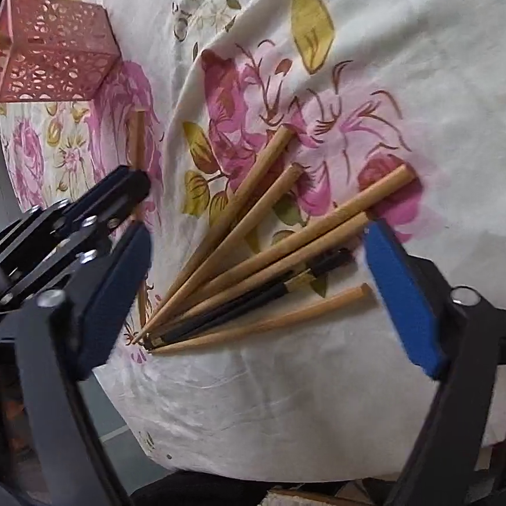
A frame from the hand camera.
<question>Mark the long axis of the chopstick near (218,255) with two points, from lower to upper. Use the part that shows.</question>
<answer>(135,341) and (299,165)</answer>
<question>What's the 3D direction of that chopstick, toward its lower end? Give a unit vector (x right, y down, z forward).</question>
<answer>(-0.54, 0.54, 0.64)</answer>
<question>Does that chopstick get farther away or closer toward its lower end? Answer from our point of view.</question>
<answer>farther away</answer>
